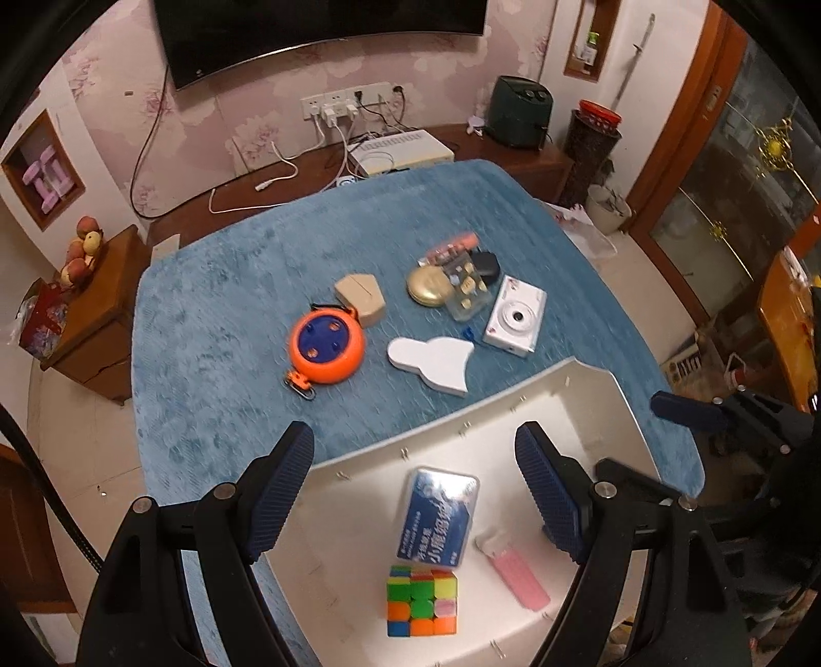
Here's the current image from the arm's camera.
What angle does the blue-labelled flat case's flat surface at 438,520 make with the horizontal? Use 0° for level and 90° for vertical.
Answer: 1 degree
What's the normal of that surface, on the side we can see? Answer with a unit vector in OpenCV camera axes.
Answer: (0.03, -0.45, -0.89)
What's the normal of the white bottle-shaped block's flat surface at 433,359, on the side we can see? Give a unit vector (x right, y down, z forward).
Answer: (-0.02, -0.48, -0.88)
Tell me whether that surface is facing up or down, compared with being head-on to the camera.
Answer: up
